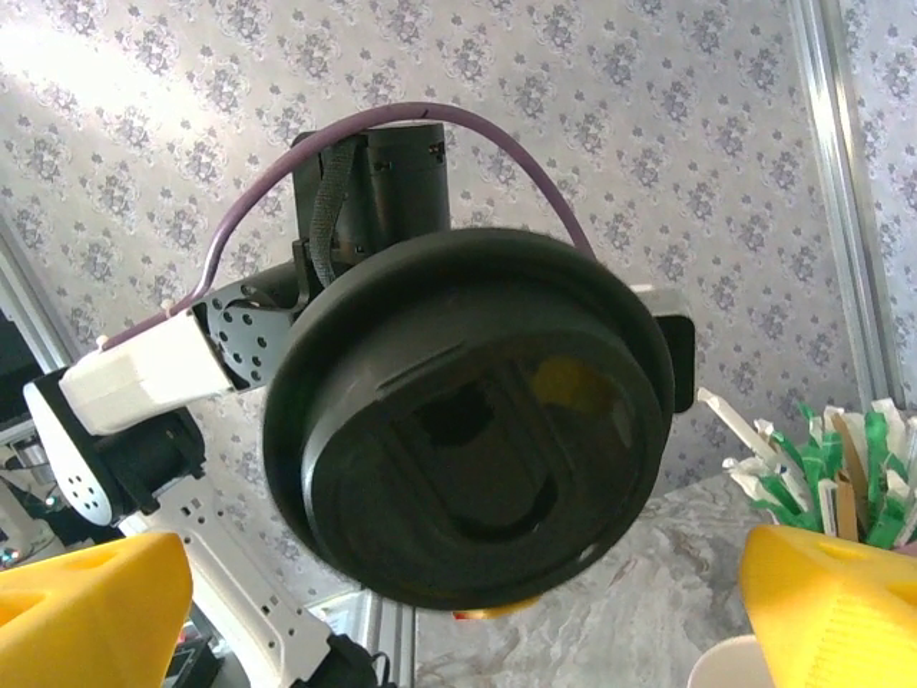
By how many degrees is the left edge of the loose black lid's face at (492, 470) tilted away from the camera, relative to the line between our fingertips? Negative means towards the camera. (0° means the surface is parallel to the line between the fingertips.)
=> -12
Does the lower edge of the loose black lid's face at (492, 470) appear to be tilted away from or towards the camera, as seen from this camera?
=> away from the camera
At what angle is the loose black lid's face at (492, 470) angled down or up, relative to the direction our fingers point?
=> 2 deg down
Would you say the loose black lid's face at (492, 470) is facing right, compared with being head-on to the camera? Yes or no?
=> yes
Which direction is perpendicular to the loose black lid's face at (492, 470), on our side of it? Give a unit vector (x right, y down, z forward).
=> [0.20, 0.44, -0.87]
